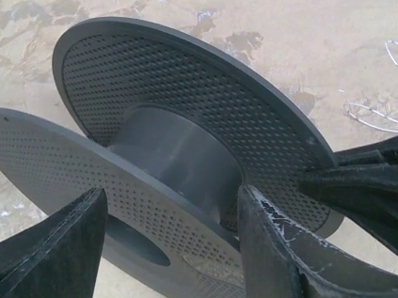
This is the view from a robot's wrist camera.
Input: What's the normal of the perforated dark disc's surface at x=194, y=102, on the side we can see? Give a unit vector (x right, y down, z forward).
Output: [-0.42, 0.74, -0.53]
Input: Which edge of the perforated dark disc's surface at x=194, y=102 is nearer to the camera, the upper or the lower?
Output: Upper
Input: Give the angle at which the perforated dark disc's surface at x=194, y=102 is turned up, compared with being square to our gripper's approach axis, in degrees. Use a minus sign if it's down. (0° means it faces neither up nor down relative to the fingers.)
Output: -4
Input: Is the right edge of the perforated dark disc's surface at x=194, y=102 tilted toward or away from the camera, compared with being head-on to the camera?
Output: Toward
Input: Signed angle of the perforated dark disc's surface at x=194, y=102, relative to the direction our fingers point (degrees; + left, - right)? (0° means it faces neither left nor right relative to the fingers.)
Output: 25
